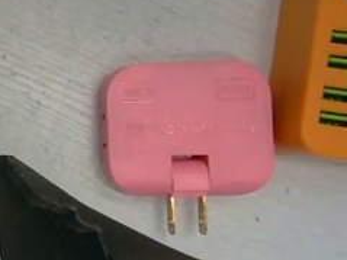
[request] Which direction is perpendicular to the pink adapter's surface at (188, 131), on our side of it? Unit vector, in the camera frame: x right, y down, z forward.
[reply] x=0.28, y=0.00, z=-0.96
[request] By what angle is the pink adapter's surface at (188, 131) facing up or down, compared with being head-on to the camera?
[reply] 0 degrees.
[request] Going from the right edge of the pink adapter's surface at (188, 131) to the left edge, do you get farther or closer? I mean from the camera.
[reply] Closer.
